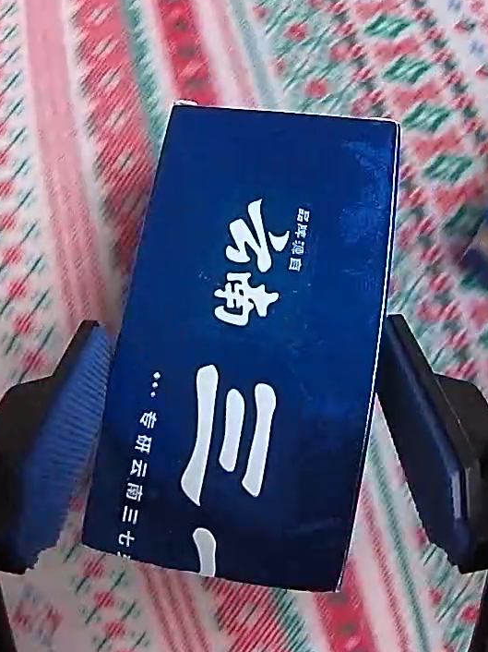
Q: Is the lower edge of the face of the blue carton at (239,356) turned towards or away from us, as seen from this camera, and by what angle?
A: towards by 7 deg
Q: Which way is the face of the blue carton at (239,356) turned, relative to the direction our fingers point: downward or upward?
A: up
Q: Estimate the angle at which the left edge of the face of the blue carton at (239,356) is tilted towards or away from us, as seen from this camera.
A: away by 7 deg
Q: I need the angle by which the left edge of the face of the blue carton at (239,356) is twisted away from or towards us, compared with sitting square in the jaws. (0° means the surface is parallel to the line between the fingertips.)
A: away by 8 deg
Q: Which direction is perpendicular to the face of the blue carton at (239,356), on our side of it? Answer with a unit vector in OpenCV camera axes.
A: [-0.12, -0.18, -0.98]
